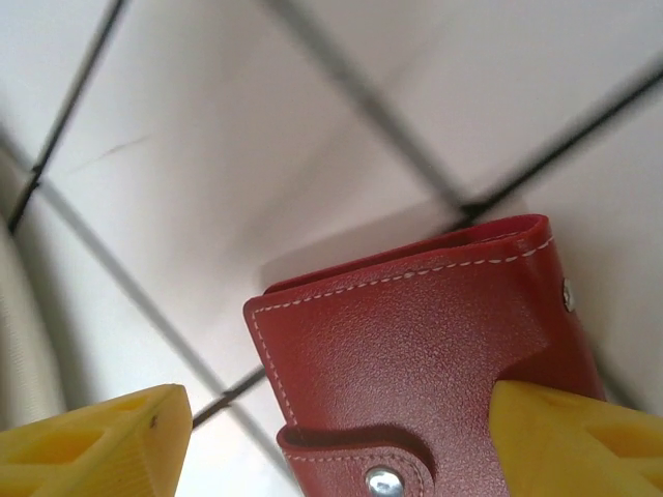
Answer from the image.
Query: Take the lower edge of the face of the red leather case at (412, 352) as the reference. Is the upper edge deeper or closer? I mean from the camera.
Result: Closer
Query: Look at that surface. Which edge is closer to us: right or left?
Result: The right edge
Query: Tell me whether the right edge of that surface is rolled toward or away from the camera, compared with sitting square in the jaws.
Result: Toward the camera
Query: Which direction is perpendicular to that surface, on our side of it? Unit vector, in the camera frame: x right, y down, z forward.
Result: x=-0.33, y=0.29, z=-0.90
